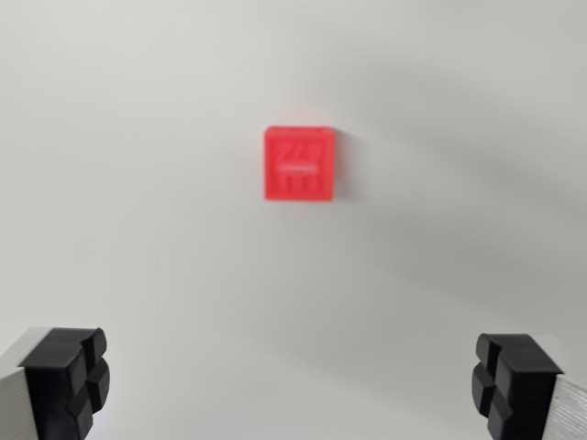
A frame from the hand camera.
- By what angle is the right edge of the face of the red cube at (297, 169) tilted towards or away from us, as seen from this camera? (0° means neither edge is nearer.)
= 0°
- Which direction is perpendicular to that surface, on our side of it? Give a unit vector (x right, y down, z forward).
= [0.00, 0.21, -0.98]
